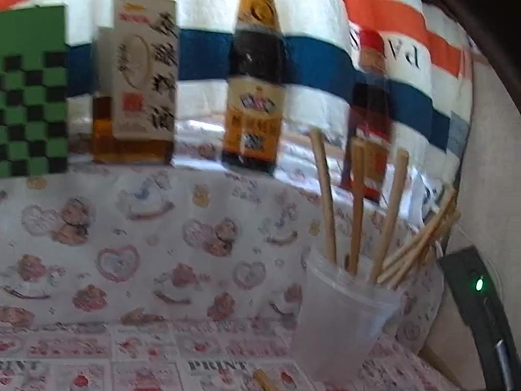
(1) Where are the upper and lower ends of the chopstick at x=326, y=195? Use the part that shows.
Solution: x=313, y=128 and x=332, y=264
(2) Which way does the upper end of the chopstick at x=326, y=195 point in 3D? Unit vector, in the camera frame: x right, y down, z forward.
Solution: x=-0.21, y=-0.80, z=-0.56
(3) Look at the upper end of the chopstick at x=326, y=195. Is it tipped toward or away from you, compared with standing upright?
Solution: Toward
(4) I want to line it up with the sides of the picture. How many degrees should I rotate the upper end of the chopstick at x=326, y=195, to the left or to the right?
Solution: Turn it right by 8 degrees
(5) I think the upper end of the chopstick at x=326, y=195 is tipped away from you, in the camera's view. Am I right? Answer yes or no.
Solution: No
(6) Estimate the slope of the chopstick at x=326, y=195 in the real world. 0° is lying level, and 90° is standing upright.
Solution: 54 degrees
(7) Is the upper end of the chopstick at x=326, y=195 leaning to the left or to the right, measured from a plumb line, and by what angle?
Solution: Left by 18 degrees
